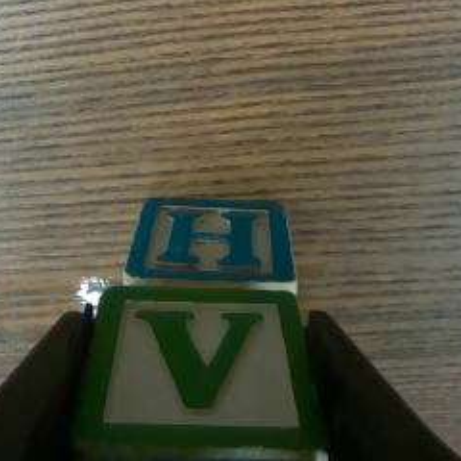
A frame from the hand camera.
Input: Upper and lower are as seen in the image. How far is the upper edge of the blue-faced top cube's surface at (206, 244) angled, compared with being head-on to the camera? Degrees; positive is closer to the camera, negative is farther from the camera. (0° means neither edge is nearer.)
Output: -58
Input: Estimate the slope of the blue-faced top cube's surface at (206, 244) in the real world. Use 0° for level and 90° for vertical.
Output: 89°.
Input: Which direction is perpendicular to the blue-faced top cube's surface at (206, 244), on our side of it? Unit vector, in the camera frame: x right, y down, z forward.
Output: (0.04, -0.86, -0.51)
